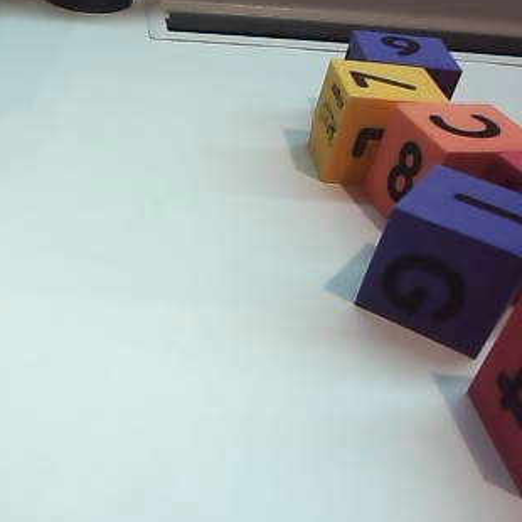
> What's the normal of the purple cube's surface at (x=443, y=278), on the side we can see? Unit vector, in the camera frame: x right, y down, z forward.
(-0.46, 0.42, -0.78)
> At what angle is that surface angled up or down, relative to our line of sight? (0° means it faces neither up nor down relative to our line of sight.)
Down by 27 degrees
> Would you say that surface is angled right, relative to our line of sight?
No
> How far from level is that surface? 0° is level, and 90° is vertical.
89 degrees
